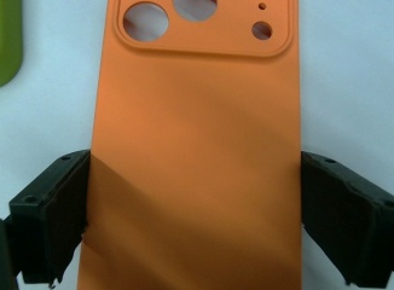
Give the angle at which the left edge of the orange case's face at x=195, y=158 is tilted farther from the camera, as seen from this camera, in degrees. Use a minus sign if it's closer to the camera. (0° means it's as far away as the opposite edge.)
-5
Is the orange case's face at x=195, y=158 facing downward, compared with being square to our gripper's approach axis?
nope
